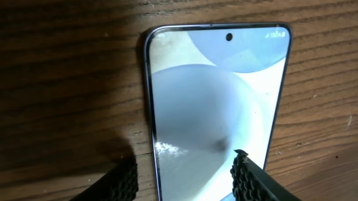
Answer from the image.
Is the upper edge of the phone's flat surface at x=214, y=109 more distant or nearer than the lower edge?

Nearer

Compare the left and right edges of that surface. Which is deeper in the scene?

Right

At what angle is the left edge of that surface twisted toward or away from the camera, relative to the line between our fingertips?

Toward by 18°

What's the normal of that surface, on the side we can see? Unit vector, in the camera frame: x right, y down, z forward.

[0.30, 0.37, -0.88]

